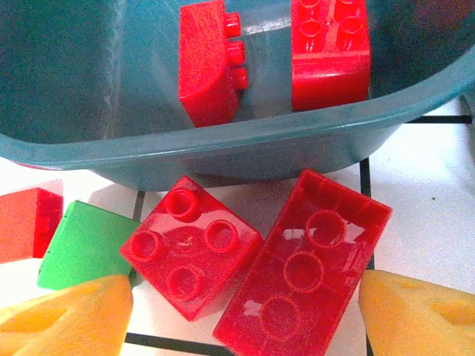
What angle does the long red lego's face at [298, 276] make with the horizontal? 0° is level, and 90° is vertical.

2 degrees

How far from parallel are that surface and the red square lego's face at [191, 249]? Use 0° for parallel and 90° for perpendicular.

2 degrees

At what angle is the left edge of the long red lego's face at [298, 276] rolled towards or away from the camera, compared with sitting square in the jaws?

7 degrees away from the camera

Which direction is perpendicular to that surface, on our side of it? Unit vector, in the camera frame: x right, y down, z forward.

x=-0.14, y=-0.34, z=-0.93

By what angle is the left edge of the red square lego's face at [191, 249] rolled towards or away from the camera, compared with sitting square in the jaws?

7 degrees away from the camera

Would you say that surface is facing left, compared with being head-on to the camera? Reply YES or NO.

YES

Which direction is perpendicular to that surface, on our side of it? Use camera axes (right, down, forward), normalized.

x=-0.14, y=-0.30, z=-0.94

